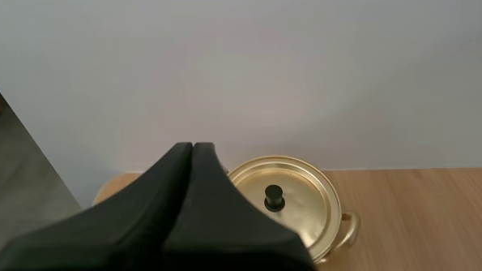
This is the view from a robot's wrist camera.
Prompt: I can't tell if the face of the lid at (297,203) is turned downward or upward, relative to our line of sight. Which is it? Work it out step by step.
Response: Normal (right, down, forward): x=-0.11, y=-0.74, z=-0.66
Result: up

